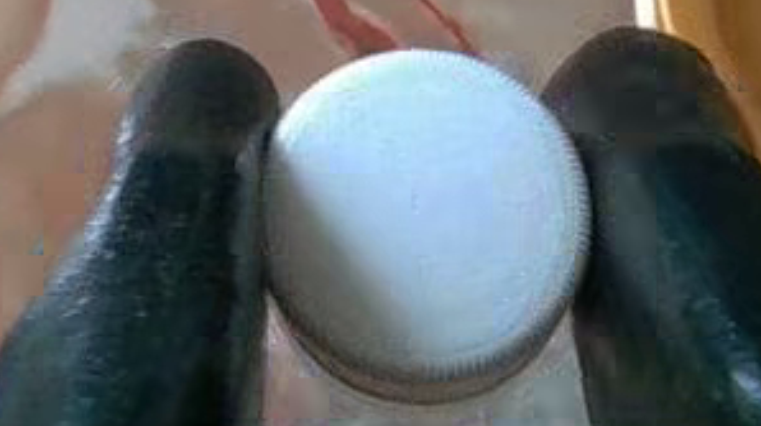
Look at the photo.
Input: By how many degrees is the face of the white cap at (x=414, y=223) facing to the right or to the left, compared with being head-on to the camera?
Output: 0°
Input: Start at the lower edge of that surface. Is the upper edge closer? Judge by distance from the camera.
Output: nope
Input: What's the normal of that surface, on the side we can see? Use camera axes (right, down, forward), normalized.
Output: [-0.02, -0.34, -0.94]
